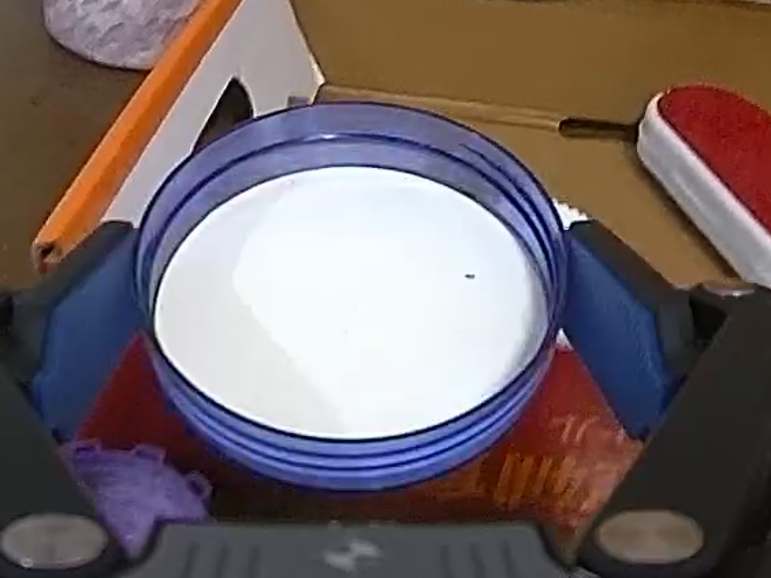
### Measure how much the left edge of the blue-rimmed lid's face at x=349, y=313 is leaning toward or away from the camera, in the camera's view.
Away from the camera by 2 degrees

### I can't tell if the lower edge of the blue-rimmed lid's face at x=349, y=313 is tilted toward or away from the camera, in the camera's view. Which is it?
Toward the camera

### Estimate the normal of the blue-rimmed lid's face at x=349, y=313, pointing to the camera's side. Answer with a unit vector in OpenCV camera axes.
(0.00, -0.53, -0.85)

